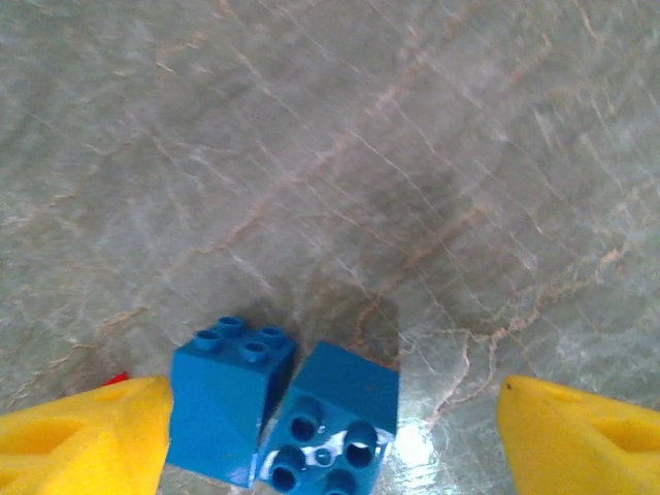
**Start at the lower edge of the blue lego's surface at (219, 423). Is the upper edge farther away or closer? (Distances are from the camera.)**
closer

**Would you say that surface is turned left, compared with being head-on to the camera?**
yes

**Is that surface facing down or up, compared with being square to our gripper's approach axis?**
up

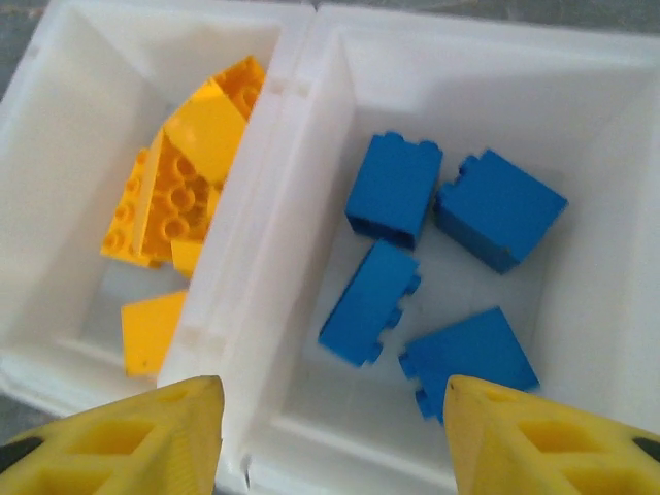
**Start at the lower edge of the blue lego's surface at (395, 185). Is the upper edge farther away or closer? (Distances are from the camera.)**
farther away

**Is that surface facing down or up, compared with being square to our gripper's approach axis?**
up

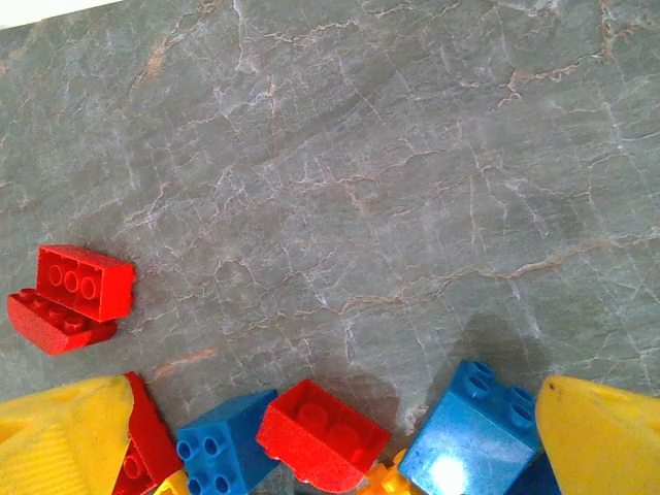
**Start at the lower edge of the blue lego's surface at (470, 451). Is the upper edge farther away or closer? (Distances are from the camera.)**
closer

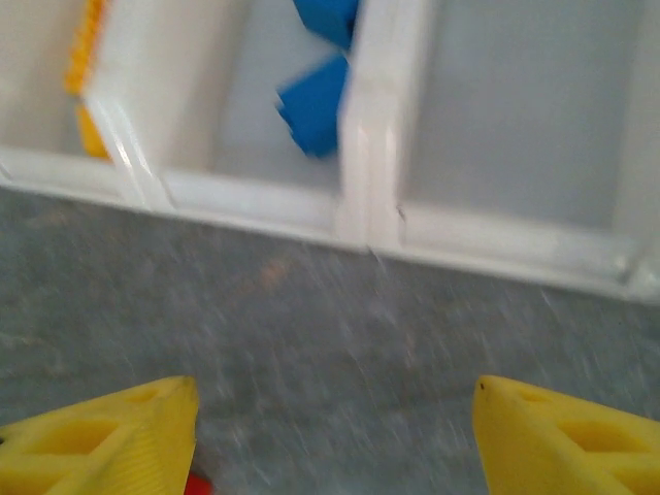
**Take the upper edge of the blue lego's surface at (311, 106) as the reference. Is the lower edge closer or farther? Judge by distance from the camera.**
closer

